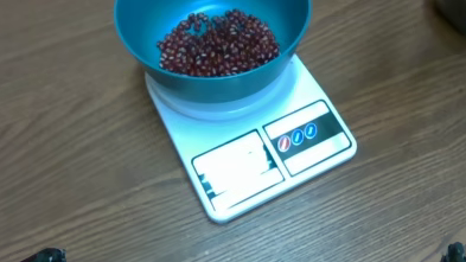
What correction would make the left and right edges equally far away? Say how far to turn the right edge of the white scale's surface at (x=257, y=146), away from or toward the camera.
turn it 3° toward the camera
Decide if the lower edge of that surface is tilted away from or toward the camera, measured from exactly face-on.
toward
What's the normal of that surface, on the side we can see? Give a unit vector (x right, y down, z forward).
(-0.01, -0.40, -0.92)
